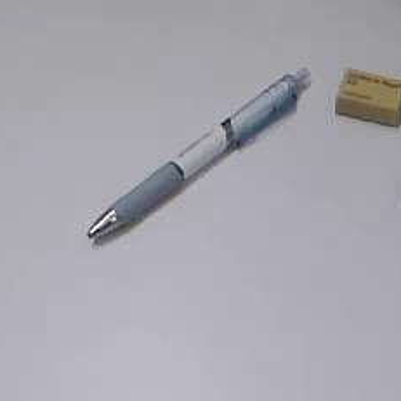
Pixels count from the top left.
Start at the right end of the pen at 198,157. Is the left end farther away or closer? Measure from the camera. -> Closer
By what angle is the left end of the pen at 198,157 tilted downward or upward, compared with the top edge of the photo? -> Down by 36°
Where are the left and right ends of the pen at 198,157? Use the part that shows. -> 89,237 and 311,75
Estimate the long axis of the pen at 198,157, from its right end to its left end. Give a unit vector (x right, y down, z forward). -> x=-0.72, y=0.53, z=-0.45
